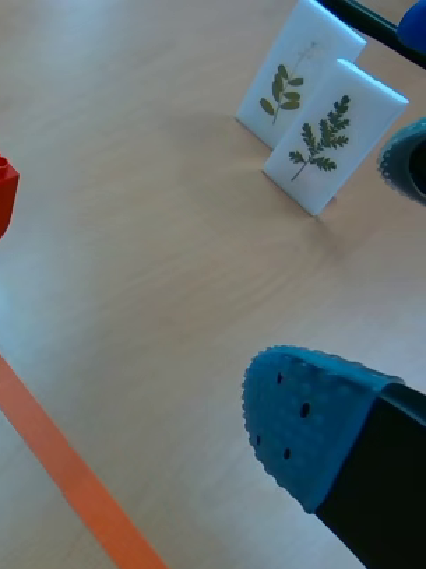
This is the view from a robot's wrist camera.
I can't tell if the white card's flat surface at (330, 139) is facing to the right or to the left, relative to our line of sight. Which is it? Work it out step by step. Normal (right, down, forward): x=-0.62, y=0.34, z=-0.71
Result: Left
